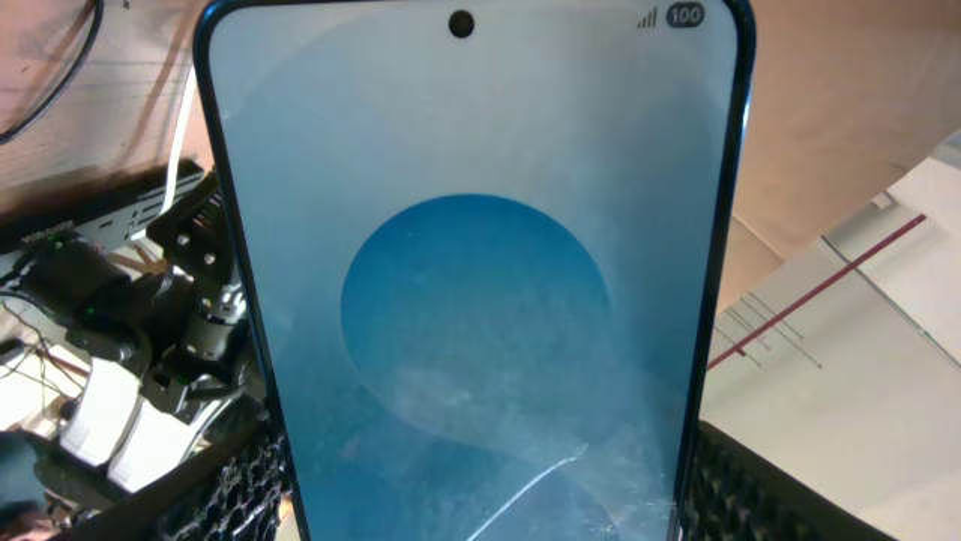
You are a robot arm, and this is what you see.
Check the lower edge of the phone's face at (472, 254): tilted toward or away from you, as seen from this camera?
Away.
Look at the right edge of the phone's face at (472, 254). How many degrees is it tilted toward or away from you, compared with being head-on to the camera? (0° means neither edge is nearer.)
Toward by 4 degrees.
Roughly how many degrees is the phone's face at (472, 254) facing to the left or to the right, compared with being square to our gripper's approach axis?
Left by 2 degrees.
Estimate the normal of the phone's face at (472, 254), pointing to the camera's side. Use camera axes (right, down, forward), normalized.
[-0.04, 0.33, -0.94]
